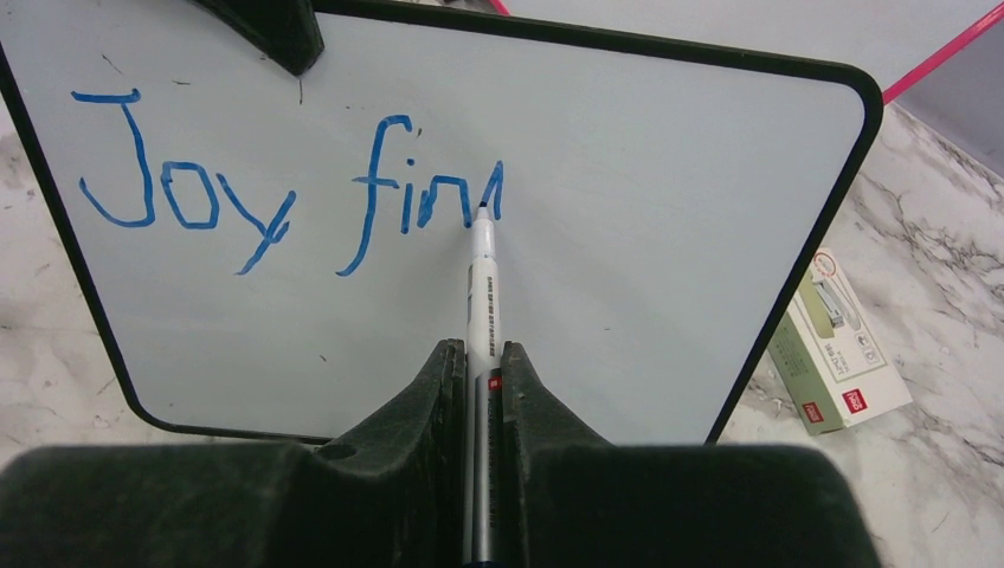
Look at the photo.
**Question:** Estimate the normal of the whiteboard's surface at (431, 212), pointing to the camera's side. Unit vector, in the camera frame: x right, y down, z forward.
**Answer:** x=0.00, y=0.55, z=-0.83

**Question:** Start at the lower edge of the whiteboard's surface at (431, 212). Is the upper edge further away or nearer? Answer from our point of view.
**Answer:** Nearer

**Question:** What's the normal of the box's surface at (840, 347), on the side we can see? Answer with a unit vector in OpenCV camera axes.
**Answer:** x=0.11, y=-0.35, z=-0.93

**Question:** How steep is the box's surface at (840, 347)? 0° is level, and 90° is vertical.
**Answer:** 1 degree

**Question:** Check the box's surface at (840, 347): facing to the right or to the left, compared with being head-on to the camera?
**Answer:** Right

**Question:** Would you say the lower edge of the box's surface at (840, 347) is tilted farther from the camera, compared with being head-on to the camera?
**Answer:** No

